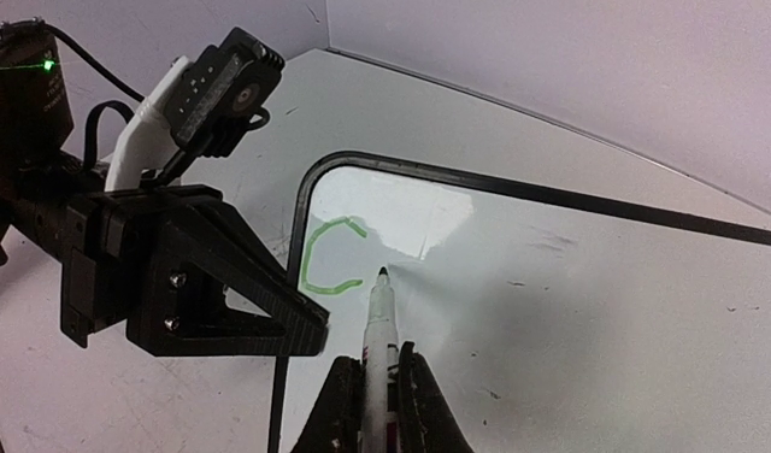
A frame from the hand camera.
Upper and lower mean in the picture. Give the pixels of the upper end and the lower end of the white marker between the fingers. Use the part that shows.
[383, 268] and [378, 452]
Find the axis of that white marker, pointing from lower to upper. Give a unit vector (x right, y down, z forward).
[0.00, -0.34, 0.94]
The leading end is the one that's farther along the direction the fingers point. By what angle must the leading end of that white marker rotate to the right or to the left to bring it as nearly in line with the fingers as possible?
Turn it 2° left.
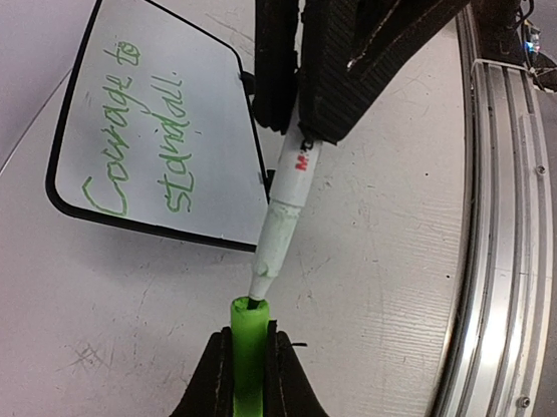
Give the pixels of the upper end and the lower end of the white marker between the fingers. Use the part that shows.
[311, 106] and [257, 301]
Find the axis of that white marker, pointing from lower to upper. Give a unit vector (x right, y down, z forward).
[0.25, -0.94, -0.24]
